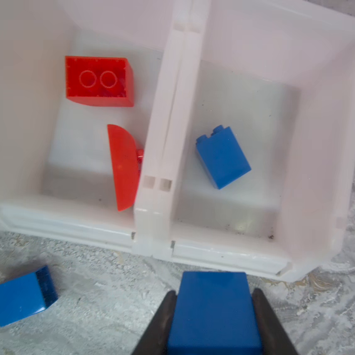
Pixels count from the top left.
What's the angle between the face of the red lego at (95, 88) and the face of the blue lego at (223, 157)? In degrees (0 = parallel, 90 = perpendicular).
4°

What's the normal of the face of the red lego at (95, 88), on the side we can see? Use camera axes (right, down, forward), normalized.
[-0.01, -0.01, -1.00]

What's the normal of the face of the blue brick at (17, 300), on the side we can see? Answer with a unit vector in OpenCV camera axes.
[-0.07, -0.04, -1.00]

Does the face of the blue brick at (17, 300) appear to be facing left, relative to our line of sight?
yep

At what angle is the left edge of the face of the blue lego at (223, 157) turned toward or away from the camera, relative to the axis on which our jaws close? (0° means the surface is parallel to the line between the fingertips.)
toward by 5°

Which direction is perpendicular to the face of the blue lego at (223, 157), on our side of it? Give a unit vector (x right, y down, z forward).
[-0.08, -0.04, -1.00]

